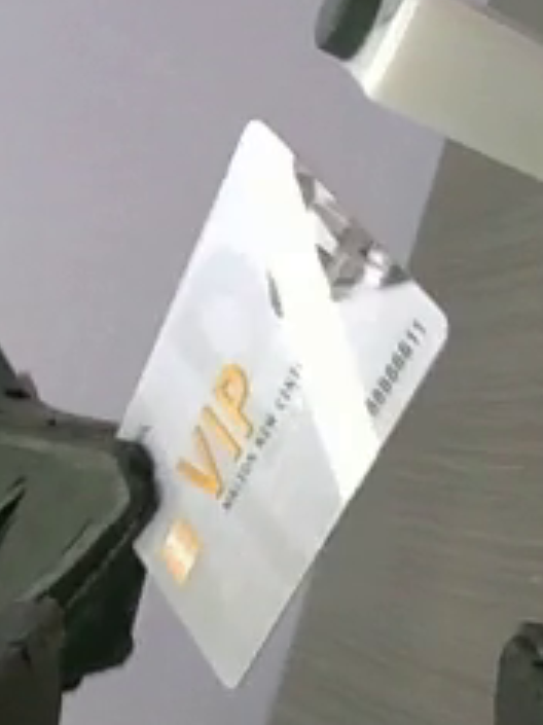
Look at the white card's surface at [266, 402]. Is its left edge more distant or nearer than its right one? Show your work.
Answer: Normal (right, down, forward): [-0.80, 0.06, -0.60]
Result: More distant
